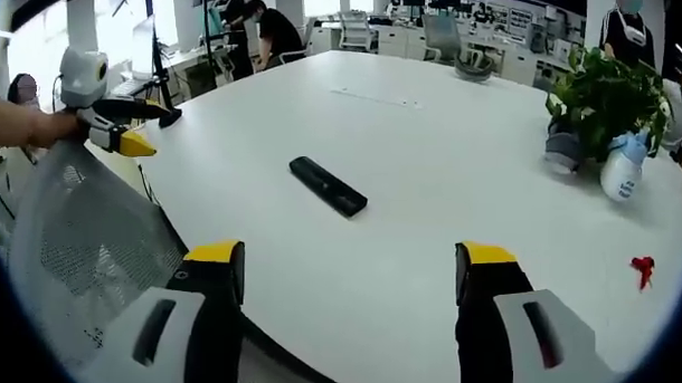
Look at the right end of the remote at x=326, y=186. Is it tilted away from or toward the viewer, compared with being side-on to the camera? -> Toward the viewer.
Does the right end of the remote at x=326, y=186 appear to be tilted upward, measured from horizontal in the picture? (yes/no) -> No.
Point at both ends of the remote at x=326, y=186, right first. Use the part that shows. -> x=361, y=212 and x=292, y=159
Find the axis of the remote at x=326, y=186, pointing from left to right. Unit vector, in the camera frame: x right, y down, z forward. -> x=0.68, y=0.49, z=-0.54
